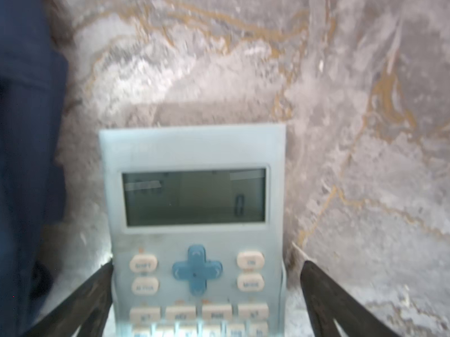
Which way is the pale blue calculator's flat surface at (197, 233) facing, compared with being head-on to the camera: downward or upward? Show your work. Normal (right, down, forward): x=0.10, y=0.14, z=-0.99
Result: down
